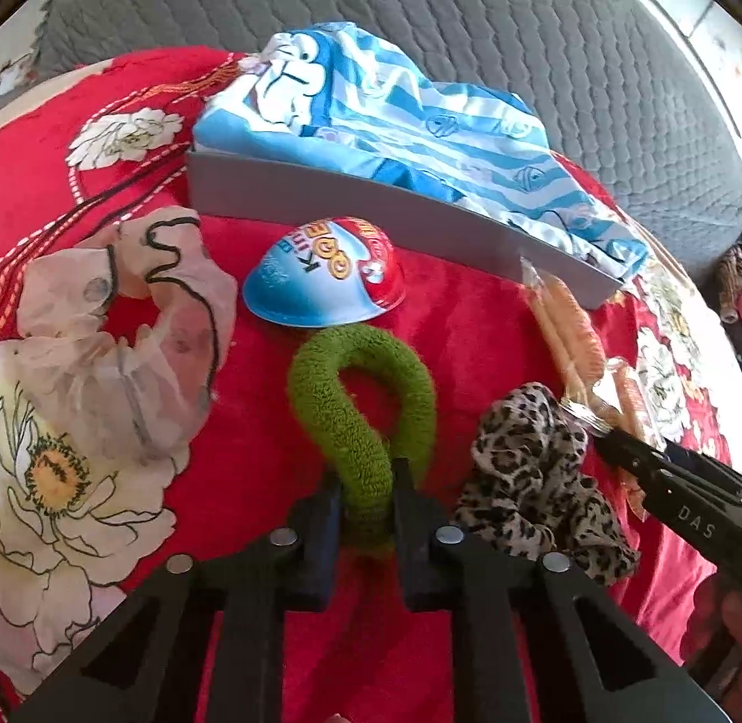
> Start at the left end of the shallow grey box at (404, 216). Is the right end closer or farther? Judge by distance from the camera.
farther
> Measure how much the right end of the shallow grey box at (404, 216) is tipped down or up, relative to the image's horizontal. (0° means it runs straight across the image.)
down by 15°
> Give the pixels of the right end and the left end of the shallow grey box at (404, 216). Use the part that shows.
(616, 297) and (181, 184)
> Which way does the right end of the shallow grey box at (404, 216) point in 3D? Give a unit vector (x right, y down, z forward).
[0.96, 0.13, 0.25]
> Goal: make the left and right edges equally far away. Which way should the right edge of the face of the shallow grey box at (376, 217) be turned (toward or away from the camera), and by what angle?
turn it toward the camera by 2°
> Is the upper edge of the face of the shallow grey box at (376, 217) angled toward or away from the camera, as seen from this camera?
toward
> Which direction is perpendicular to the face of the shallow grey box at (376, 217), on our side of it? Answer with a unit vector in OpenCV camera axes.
[0.02, 0.85, -0.53]
